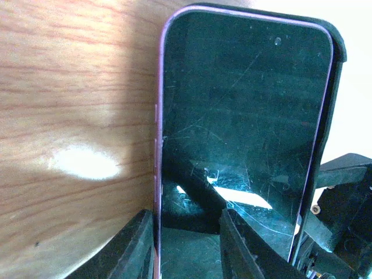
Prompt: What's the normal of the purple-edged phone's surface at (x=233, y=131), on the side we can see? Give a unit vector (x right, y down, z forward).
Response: x=0.13, y=0.26, z=-0.96

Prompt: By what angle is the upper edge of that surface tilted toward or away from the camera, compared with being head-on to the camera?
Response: Toward the camera by 14 degrees

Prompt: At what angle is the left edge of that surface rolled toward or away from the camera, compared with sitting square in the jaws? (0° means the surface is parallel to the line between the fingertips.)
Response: Toward the camera by 8 degrees

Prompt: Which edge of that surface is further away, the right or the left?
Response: The right edge

